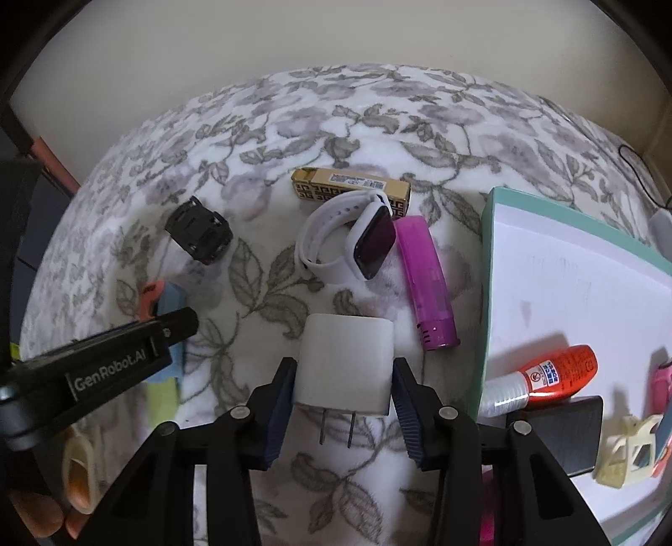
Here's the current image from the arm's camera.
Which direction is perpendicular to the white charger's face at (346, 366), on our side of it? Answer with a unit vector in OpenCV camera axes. x=-0.04, y=-0.51, z=-0.86
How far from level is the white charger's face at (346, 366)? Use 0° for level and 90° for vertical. 9 degrees
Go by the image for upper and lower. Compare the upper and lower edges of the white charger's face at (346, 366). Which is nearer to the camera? Lower
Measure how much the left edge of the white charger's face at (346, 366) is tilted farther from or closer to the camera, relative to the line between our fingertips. Farther by 2 degrees
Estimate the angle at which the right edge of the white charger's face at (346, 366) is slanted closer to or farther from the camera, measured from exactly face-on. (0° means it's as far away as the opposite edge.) 0 degrees
